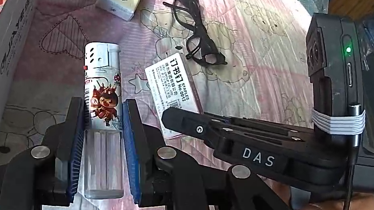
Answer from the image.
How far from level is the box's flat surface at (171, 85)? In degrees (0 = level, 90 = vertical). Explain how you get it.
Normal (right, down, forward): x=-0.36, y=0.02, z=-0.93
Up: x=0.54, y=-0.37, z=-0.76
Result: 59 deg.
